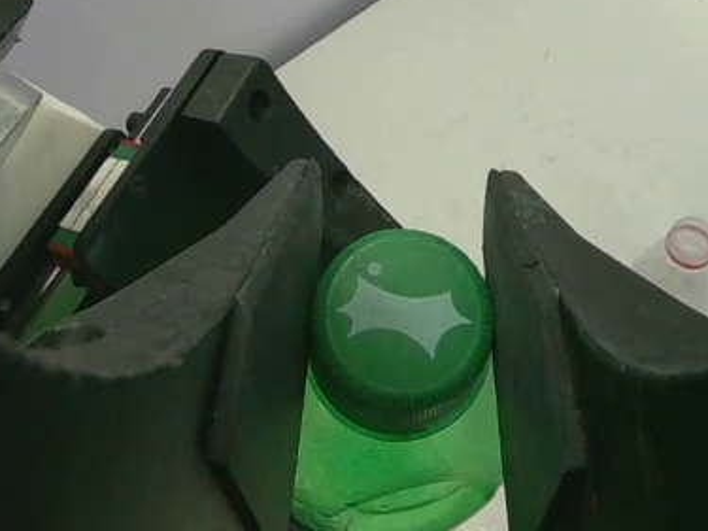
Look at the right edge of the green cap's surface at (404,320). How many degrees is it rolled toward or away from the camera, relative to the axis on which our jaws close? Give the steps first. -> Normal (right, down, forward): x=-0.02, y=-0.38, z=-0.93
Line between the fingertips: x=1.00, y=0.01, z=-0.07
Result: 3 deg away from the camera
